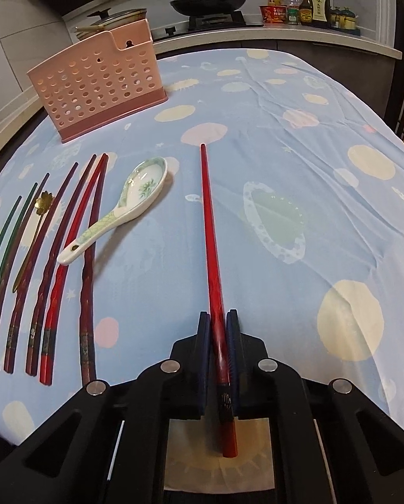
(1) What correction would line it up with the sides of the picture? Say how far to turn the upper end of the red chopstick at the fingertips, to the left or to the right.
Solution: turn it 5 degrees right
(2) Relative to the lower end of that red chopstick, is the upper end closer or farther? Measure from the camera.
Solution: farther
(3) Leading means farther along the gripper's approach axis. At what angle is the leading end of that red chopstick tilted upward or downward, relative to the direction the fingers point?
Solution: 42 degrees up
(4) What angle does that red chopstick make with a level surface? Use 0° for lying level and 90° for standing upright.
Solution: 3 degrees
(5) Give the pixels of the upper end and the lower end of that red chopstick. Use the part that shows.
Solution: (203, 143) and (230, 457)
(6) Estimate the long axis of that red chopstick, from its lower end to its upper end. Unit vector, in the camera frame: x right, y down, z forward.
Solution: (-0.04, -0.81, 0.58)
